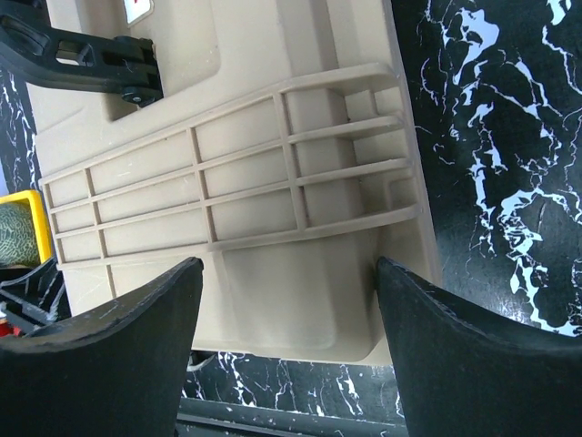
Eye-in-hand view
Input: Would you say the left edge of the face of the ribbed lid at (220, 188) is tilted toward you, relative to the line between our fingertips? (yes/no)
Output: no
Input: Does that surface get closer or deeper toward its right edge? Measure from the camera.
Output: closer
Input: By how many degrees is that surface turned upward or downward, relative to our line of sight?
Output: down by 7 degrees
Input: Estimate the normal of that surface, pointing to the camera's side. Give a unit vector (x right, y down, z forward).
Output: x=-0.48, y=0.15, z=-0.86
